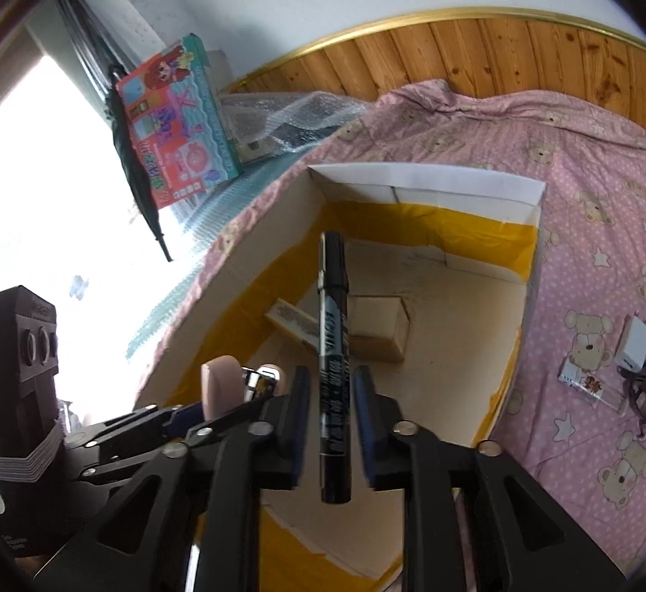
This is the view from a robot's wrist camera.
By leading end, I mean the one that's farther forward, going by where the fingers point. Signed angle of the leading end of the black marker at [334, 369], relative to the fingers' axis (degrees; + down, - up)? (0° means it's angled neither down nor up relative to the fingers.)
-53

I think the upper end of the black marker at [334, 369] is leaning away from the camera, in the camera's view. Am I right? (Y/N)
Y

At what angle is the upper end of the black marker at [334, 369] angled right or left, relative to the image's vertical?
Left by 1°.

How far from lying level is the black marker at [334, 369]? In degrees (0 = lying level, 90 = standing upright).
12°.

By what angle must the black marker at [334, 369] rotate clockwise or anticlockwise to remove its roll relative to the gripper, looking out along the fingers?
Turn it clockwise by 2°.

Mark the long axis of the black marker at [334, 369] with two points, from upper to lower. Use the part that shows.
[330, 232] and [337, 504]

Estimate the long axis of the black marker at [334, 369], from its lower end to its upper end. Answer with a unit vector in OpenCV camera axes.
(-0.01, -0.92, 0.40)

